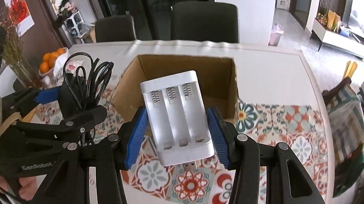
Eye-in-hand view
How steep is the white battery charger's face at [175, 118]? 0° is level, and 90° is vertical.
28°.
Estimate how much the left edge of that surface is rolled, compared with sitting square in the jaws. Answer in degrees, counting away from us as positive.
3
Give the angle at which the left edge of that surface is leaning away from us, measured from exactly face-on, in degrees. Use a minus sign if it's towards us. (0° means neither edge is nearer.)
3
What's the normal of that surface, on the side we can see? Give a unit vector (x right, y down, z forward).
(-0.01, -0.11, -0.99)
